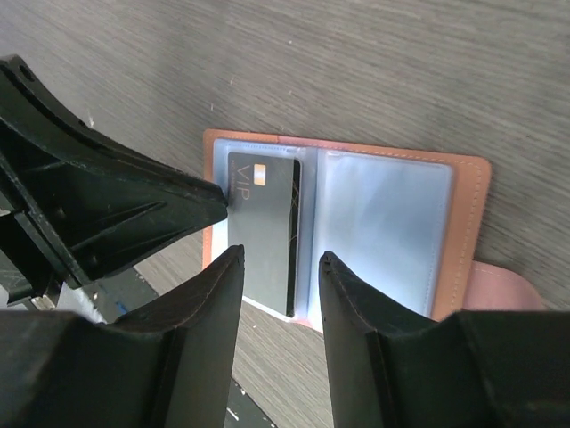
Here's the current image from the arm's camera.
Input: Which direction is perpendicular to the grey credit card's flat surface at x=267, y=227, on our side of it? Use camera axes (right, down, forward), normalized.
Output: x=-0.63, y=0.19, z=-0.75
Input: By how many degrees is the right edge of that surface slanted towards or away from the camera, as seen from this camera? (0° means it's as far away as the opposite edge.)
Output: Towards by 43°.
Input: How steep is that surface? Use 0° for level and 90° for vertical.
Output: 1°.
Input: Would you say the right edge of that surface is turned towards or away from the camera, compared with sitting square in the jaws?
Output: Towards.
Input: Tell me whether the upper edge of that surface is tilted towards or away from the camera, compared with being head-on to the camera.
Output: Towards.
